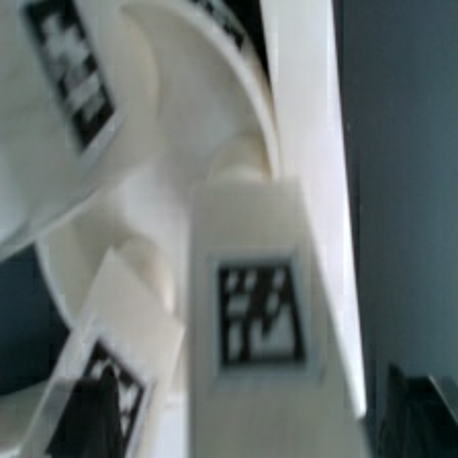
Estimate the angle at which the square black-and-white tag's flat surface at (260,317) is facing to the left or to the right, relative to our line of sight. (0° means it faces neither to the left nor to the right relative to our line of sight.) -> 0°.
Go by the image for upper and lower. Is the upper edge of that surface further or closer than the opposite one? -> Further.
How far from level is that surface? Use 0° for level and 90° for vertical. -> 77°.
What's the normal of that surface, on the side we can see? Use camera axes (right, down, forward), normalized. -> (-0.06, -0.76, -0.65)
